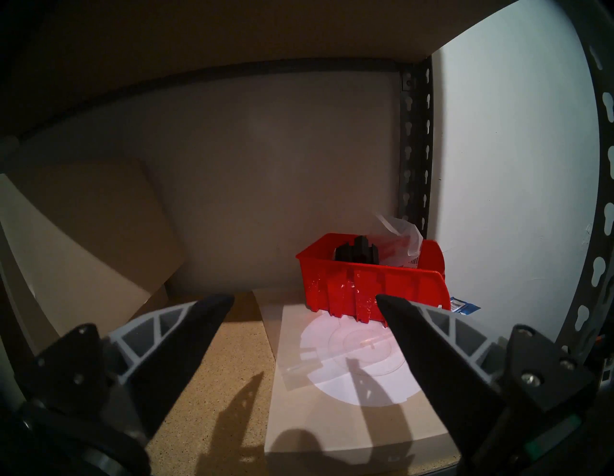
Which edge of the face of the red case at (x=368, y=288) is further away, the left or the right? The left edge
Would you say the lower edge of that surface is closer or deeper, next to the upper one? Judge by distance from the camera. Deeper
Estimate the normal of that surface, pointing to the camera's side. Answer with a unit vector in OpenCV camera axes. (-0.41, 0.42, -0.81)
